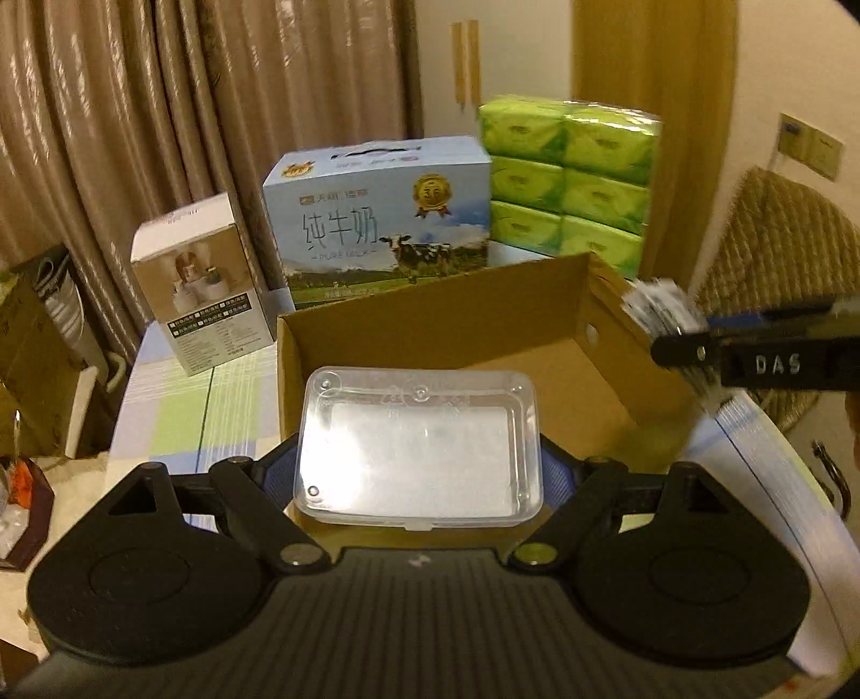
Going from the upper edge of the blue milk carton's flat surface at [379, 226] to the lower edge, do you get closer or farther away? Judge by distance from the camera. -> farther away
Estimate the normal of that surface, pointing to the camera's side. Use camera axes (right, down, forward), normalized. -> x=0.09, y=0.67, z=-0.74
